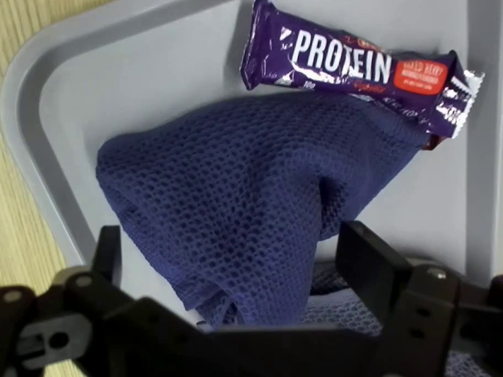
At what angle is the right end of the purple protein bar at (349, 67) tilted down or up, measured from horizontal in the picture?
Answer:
16 degrees down
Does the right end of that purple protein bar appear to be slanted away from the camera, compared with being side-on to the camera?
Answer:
yes
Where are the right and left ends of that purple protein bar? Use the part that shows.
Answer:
(475, 104) and (243, 36)
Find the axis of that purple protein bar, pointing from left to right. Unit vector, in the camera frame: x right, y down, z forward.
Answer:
[0.90, 0.22, 0.37]
